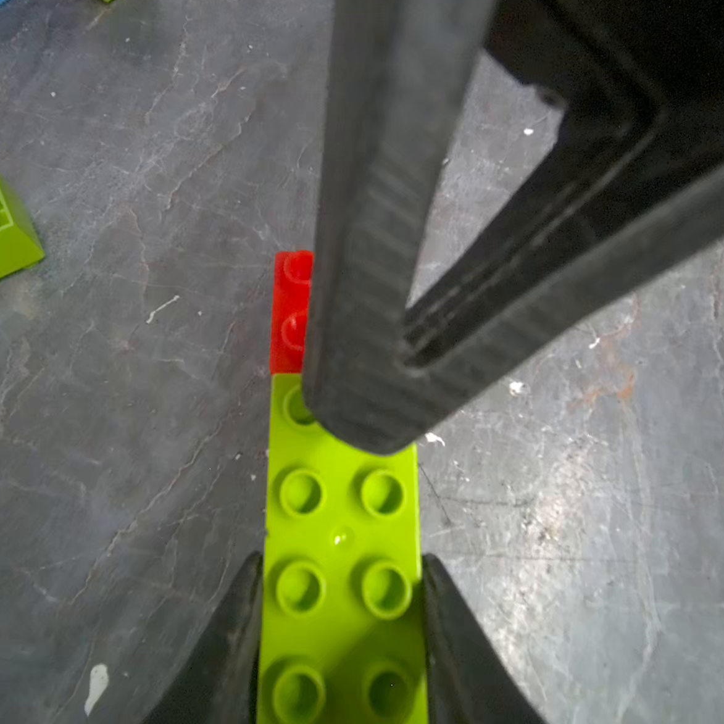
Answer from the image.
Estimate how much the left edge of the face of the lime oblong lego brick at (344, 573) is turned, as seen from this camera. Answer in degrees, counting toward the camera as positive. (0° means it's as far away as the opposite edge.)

3

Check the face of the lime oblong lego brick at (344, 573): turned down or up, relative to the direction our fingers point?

Up.

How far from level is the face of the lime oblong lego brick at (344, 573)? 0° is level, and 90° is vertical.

3°.

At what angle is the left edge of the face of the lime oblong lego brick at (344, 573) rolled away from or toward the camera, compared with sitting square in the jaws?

Toward by 3°.

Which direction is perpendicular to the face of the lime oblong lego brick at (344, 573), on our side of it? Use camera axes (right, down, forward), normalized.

(0.09, -0.30, -0.95)

